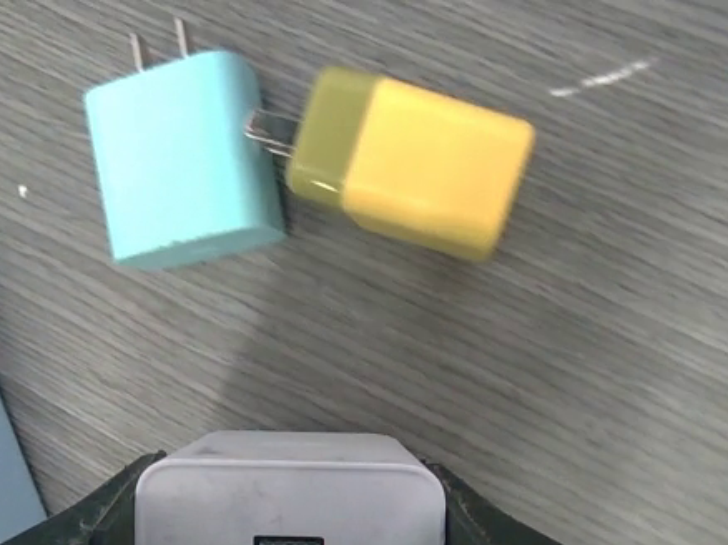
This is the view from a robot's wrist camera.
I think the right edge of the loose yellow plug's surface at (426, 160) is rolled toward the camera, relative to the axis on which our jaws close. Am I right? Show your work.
Normal (right, down, forward): x=-0.11, y=-0.05, z=-0.99
Line between the fingertips: x=1.00, y=0.02, z=0.08
Result: yes
